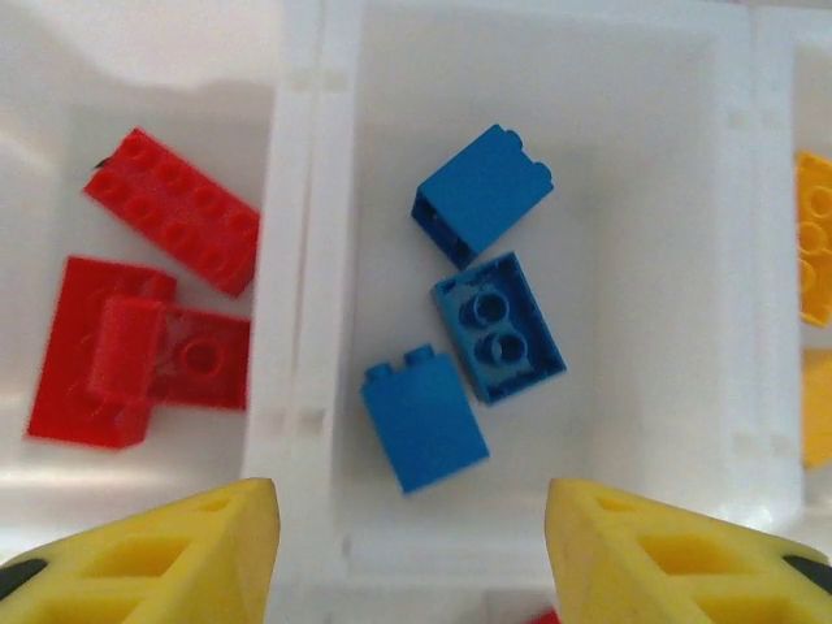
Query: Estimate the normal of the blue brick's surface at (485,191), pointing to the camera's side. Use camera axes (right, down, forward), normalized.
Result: x=0.10, y=-0.10, z=-0.99
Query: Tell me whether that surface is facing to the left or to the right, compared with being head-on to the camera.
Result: right
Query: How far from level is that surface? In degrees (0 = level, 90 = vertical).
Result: 1 deg
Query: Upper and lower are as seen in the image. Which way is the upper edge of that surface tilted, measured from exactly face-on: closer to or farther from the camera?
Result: farther
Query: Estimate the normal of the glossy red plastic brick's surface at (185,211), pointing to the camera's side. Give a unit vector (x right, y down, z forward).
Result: x=0.09, y=-0.07, z=-0.99
